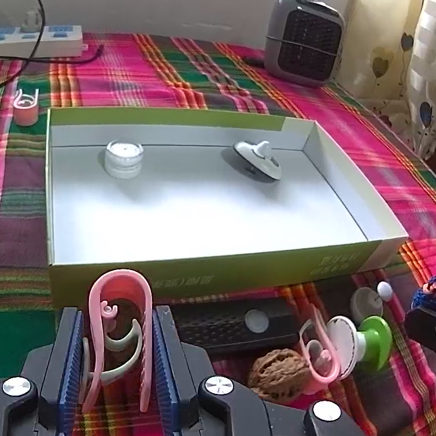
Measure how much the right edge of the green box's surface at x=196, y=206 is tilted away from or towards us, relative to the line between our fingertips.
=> Away by 4°
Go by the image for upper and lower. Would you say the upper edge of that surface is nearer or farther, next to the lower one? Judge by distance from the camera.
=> Farther
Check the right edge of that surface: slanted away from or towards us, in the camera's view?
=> Away
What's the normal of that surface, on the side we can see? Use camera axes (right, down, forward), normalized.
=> x=0.29, y=-0.69, z=-0.67
